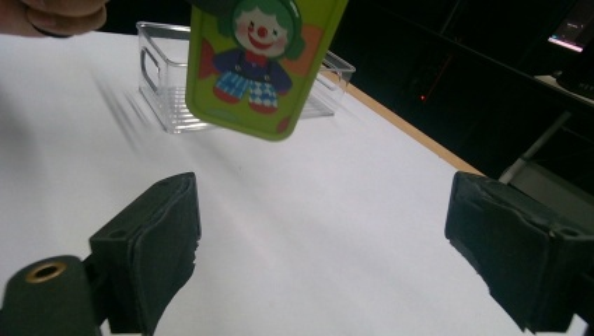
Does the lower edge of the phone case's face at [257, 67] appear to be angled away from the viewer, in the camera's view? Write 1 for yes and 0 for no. 1
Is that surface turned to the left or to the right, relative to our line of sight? left
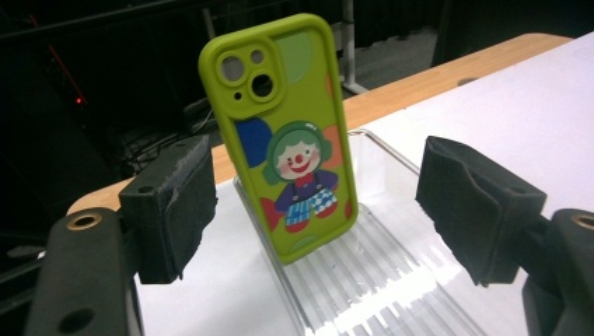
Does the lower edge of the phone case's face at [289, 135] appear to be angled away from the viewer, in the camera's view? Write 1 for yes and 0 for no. 1
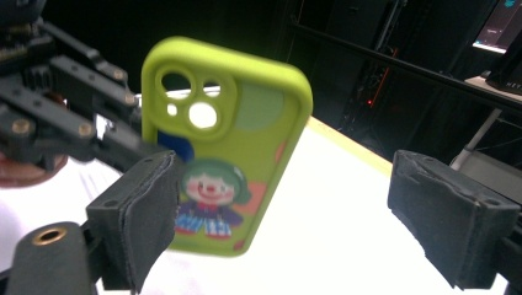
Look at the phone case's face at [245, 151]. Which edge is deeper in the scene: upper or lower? lower
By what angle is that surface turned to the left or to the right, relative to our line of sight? left by 7°
